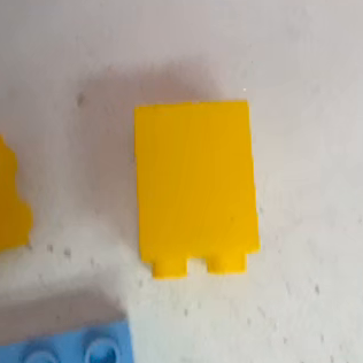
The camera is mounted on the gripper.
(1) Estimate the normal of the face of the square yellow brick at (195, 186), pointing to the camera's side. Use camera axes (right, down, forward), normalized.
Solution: x=0.04, y=-0.09, z=-0.99
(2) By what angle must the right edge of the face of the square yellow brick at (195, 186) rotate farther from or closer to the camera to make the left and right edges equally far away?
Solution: Turn it closer to the camera by 4°
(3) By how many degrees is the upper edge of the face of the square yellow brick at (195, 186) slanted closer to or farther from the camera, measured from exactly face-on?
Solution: Farther from the camera by 5°
